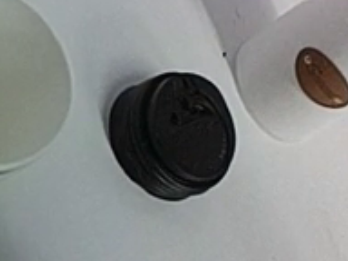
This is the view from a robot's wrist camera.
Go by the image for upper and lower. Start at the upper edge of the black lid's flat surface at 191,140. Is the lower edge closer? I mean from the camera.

Yes

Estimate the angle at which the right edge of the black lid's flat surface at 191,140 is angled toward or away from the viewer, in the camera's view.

Away from the viewer by 39°

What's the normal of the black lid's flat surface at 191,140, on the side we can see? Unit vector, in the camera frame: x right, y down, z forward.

(0.59, -0.25, -0.77)

